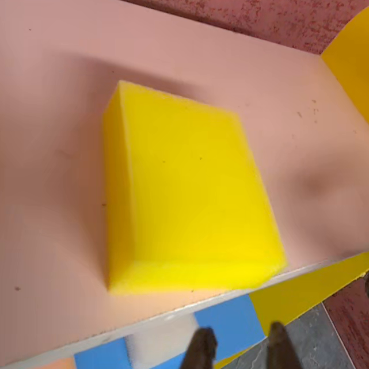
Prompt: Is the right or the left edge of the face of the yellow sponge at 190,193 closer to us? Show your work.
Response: Normal (right, down, forward): x=0.47, y=-0.53, z=-0.71
Result: Left

